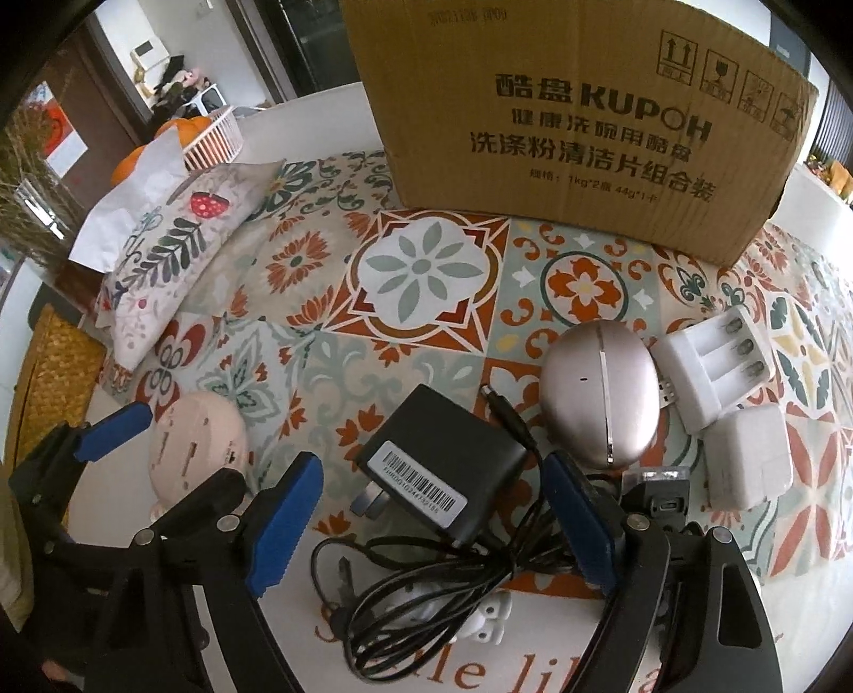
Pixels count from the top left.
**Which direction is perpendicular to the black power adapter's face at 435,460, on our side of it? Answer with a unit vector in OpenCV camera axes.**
(-0.19, -0.60, -0.78)

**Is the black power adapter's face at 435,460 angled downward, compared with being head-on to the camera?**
No.

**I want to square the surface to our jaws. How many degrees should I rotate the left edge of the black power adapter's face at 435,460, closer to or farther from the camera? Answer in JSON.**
{"turn": "closer", "degrees": 11}

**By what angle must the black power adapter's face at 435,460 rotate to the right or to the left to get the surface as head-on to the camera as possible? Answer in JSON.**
{"turn": "right", "degrees": 10}

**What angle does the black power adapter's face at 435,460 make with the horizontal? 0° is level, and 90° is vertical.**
10 degrees.

